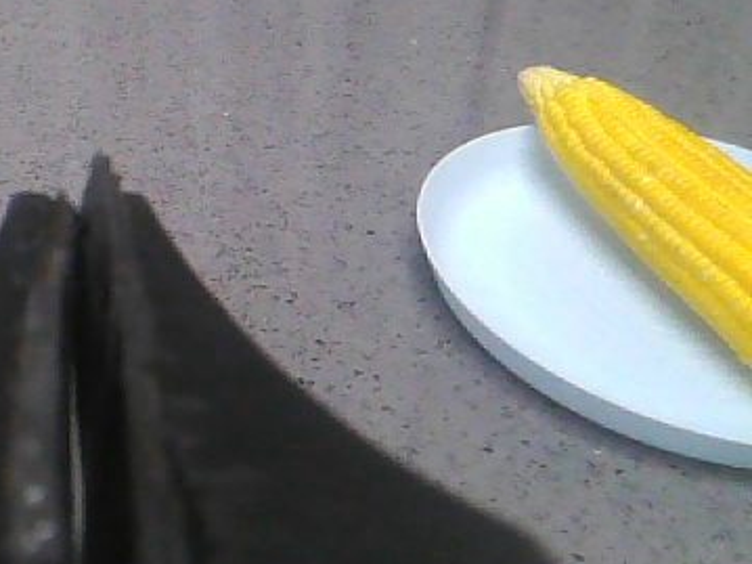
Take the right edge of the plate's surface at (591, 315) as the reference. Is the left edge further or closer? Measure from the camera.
Closer
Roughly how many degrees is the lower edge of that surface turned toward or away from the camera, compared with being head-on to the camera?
Toward the camera by 51°
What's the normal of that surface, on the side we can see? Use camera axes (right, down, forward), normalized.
x=0.13, y=-0.77, z=-0.62
